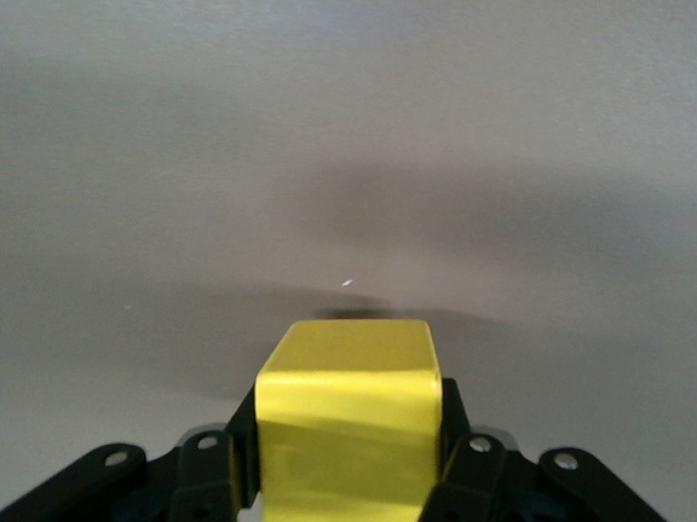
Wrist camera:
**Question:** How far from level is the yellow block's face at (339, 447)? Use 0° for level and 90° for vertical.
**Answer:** 11 degrees.

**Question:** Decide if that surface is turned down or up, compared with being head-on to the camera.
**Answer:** Down.

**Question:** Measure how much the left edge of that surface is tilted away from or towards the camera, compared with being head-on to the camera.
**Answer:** Away from the camera by 5 degrees.

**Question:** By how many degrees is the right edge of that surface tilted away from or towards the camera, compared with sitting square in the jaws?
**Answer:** 0 degrees.

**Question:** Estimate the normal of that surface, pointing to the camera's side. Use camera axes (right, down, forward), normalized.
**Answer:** [-0.07, 0.16, -0.99]

